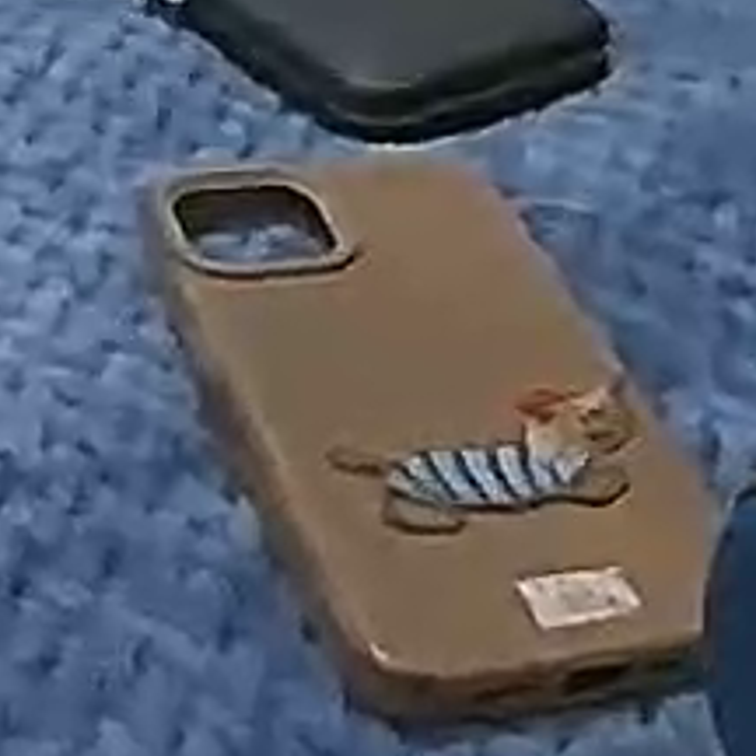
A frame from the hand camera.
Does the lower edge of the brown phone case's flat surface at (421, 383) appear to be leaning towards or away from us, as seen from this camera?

Towards us.

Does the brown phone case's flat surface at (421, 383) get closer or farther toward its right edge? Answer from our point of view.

Farther.

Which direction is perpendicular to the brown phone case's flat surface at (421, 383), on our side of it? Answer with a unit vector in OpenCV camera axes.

x=0.14, y=-0.82, z=-0.56

